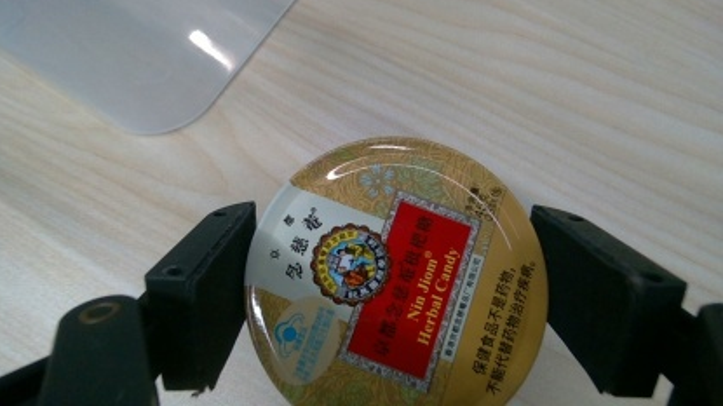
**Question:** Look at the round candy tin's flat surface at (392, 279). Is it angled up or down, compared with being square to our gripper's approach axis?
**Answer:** Up

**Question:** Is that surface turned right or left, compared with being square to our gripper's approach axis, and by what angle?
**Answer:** Right by 1 deg

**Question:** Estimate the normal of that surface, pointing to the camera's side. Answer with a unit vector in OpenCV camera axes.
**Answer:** [0.05, -0.16, -0.99]

